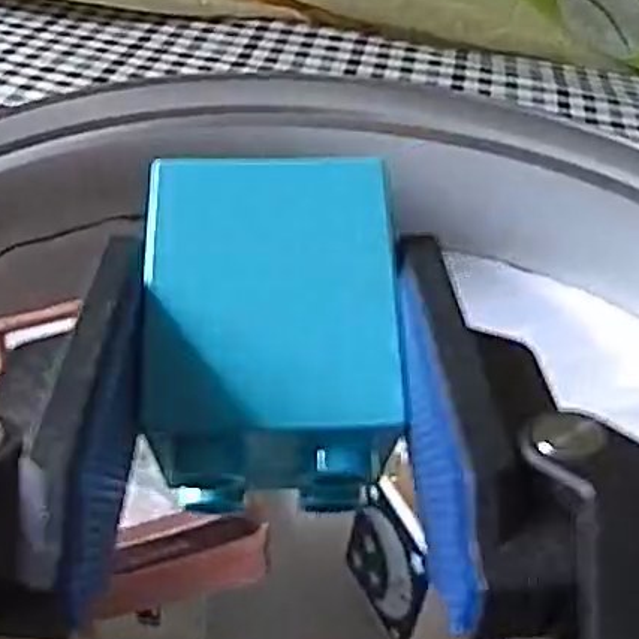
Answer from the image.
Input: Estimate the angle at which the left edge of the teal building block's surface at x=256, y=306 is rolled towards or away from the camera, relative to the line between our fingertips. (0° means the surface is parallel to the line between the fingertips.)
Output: 1° towards
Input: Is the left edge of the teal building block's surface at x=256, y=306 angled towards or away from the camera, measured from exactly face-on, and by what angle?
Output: 1° towards
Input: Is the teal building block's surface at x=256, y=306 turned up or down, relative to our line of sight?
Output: up
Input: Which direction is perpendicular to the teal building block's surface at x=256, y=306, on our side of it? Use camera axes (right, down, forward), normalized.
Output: [0.07, -0.31, -0.95]
